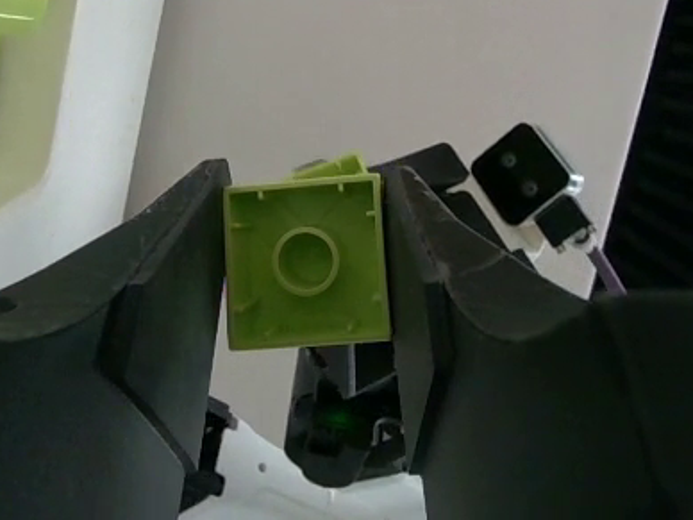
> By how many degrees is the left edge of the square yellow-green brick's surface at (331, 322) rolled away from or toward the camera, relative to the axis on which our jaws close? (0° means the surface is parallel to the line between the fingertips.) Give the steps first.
Normal (right, down, forward): (-0.03, 0.03, -1.00)
Line between the fingertips: (1.00, -0.01, 0.00)
Result: 2° away from the camera.
